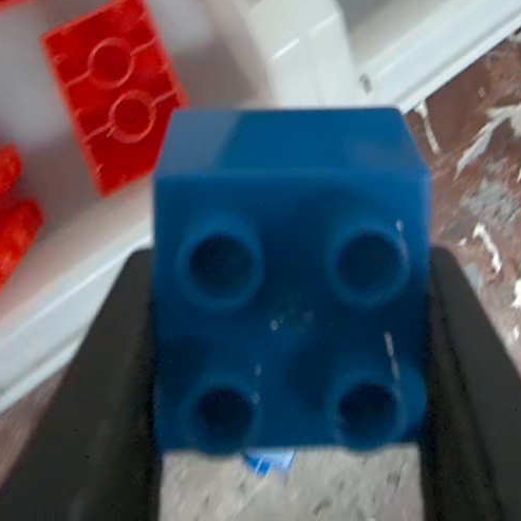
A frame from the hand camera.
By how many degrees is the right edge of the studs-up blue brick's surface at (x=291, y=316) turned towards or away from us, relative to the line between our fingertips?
2 deg towards us
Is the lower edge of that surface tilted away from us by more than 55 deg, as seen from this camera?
No
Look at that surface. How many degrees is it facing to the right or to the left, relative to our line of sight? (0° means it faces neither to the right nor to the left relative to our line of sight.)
2 deg to the left
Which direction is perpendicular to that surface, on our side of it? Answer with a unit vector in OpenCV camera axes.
(-0.06, 0.49, -0.87)
